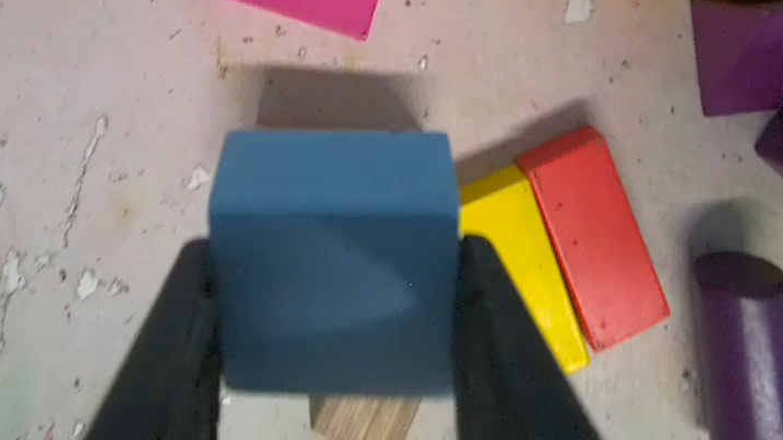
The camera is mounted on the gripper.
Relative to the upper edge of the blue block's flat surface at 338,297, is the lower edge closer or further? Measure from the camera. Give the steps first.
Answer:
Normal (right, down, forward): (0.04, 0.60, -0.80)
Result: further
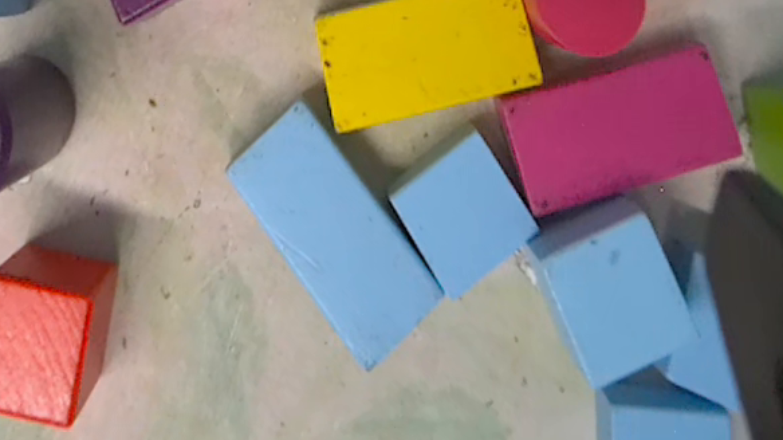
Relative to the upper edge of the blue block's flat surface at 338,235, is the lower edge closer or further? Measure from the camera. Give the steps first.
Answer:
Normal (right, down, forward): (0.04, 0.23, -0.97)
Result: further
